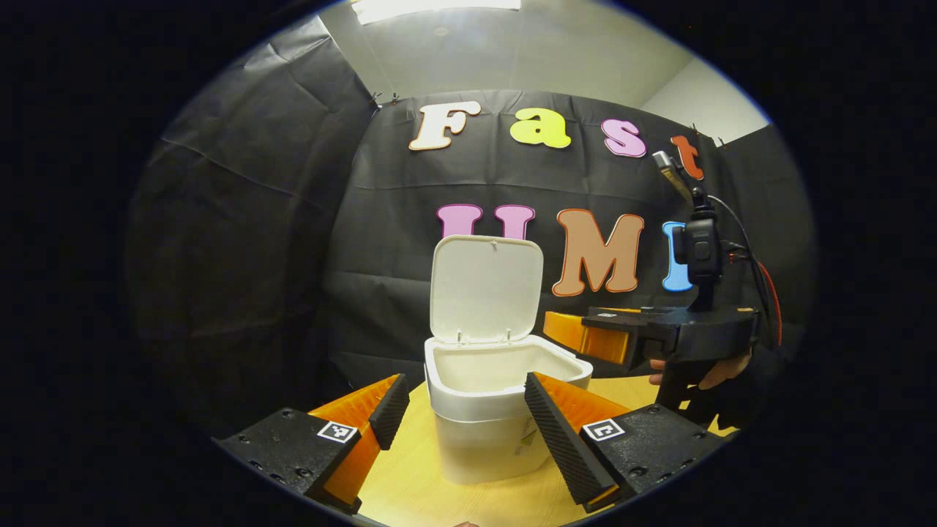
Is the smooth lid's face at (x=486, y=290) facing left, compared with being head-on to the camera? No.
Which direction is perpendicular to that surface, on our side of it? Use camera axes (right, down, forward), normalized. [0.23, 0.07, -0.97]
